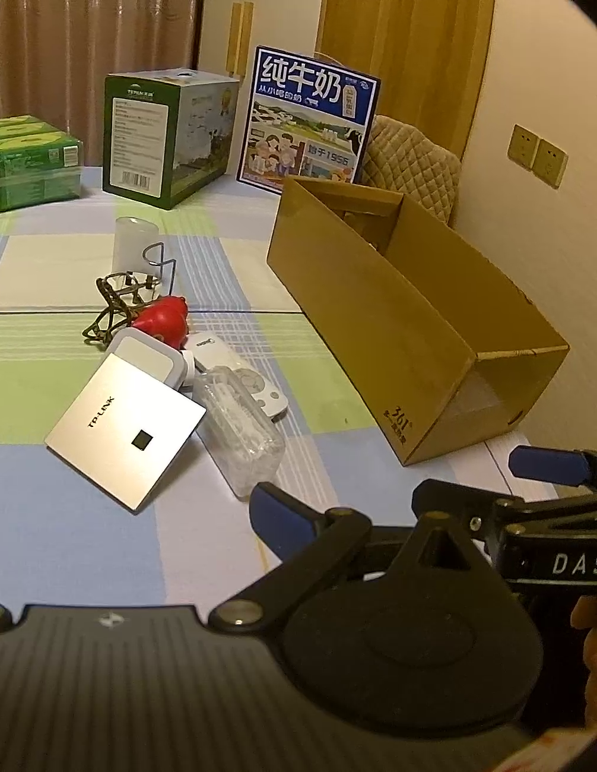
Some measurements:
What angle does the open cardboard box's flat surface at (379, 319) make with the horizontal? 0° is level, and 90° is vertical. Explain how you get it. Normal (right, down, forward): [-0.86, 0.11, -0.50]
Up: [0.34, -0.69, -0.64]
Result: 87°
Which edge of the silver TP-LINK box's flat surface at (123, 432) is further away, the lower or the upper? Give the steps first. Normal (right, down, forward): [0.13, -0.38, -0.92]
Result: upper
